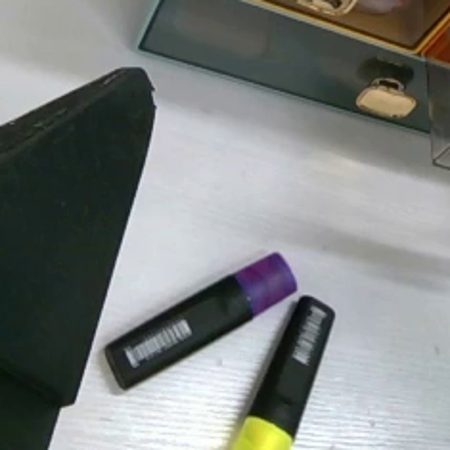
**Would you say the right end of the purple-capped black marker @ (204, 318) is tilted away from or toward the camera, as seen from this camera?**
Away

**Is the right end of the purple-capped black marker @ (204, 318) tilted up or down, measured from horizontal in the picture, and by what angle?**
29° up

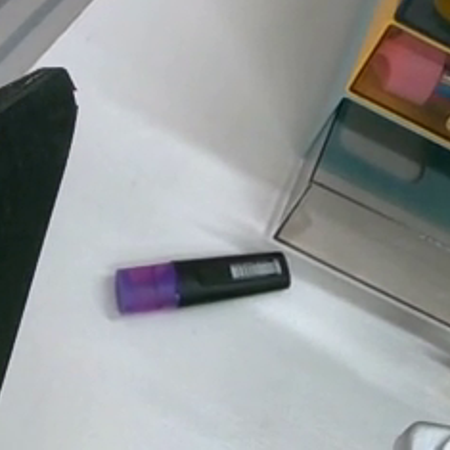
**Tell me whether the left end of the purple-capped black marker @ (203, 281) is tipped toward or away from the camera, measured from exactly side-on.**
Toward

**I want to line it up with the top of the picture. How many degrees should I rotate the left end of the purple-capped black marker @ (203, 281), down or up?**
Turn it 8° up

